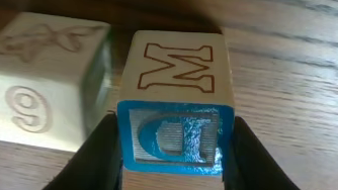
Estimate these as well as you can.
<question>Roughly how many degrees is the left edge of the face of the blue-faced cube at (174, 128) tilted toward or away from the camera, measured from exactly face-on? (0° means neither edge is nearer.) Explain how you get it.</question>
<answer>Normal (right, down, forward): [-0.04, 0.58, -0.81]
Result: 2° away</answer>
